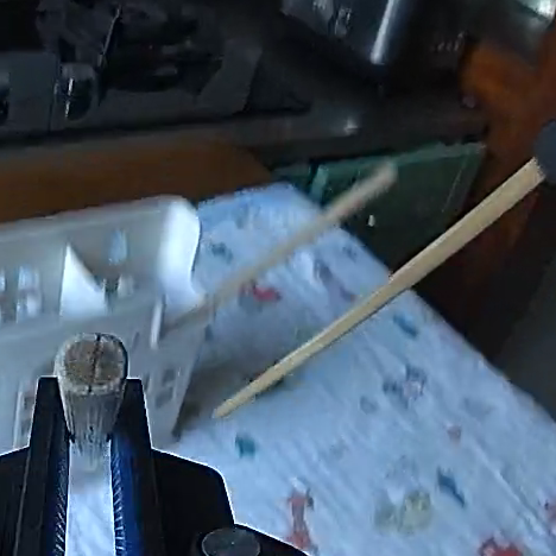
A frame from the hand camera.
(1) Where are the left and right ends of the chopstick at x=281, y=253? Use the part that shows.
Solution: x=162, y=333 and x=397, y=169
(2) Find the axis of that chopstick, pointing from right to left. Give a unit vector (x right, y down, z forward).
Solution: (-0.70, 0.46, 0.54)
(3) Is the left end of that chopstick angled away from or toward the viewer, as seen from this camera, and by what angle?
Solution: 33° away.
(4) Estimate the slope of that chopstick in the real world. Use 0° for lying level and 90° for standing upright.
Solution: 59°.
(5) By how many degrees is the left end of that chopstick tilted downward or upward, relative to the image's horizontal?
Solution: 35° down.
